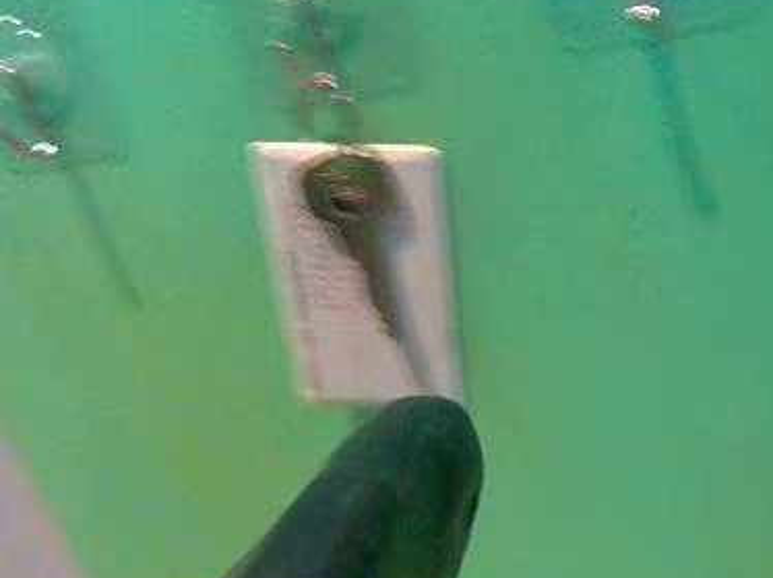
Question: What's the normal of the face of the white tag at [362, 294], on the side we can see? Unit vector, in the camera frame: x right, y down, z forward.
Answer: x=-0.44, y=0.29, z=-0.85

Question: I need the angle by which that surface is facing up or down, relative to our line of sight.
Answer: Down by 19 degrees.

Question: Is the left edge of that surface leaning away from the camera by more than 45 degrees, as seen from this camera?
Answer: No.

